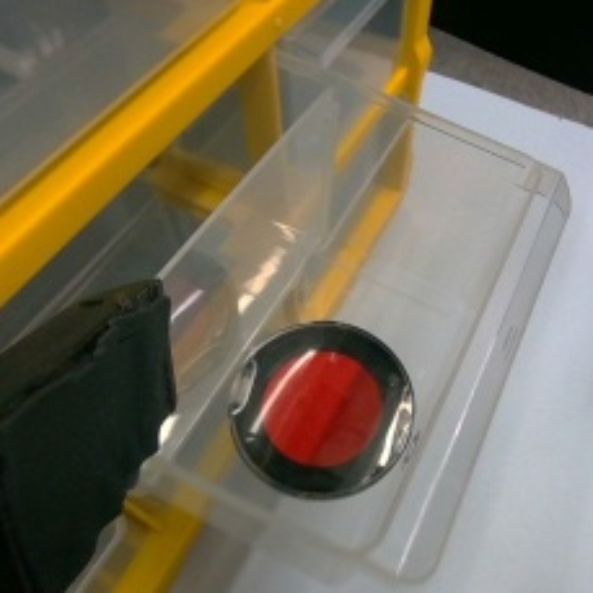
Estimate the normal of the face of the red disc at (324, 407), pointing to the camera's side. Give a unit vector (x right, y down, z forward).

x=-0.01, y=-0.48, z=-0.88

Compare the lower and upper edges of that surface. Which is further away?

Upper.

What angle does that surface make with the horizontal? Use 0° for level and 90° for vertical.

3 degrees.

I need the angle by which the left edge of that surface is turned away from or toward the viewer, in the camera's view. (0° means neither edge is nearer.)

Toward by 2 degrees.

